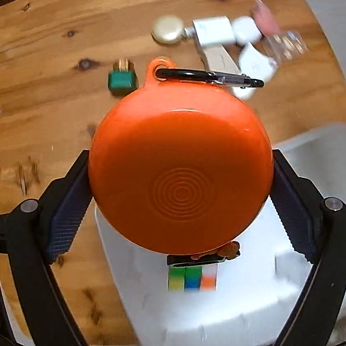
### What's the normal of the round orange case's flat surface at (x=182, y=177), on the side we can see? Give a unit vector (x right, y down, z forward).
(0.00, 0.43, -0.90)

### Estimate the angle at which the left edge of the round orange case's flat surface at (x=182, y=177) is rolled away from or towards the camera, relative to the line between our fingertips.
towards the camera by 1°

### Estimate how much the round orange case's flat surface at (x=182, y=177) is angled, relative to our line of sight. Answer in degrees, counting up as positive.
-26

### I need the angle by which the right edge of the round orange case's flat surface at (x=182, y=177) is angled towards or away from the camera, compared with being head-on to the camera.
away from the camera by 2°

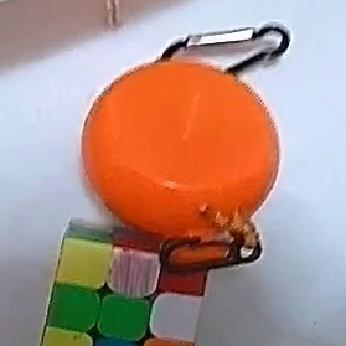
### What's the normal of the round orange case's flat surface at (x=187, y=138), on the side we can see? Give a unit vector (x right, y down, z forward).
(0.16, -0.41, -0.90)

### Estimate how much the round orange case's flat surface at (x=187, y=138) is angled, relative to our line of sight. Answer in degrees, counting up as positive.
27

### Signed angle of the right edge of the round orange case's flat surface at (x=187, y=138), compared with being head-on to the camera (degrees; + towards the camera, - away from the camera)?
-11

